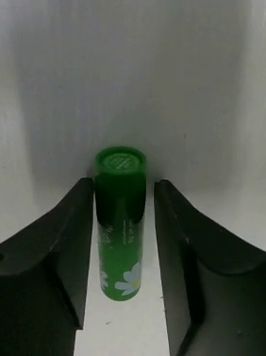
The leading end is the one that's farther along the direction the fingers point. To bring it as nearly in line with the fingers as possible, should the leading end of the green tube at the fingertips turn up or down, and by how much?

turn it down by 69°

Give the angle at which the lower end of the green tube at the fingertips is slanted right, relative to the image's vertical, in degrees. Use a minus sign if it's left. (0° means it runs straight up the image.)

0

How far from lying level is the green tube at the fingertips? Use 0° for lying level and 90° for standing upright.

0°

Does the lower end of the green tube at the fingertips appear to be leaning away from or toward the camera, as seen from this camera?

away from the camera

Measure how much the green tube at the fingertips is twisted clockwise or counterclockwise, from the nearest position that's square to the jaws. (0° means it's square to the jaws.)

clockwise by 1°

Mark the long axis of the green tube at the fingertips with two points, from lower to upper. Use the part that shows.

(119, 300) and (120, 146)

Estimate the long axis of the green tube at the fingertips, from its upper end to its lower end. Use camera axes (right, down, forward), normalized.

x=-0.02, y=0.82, z=0.57

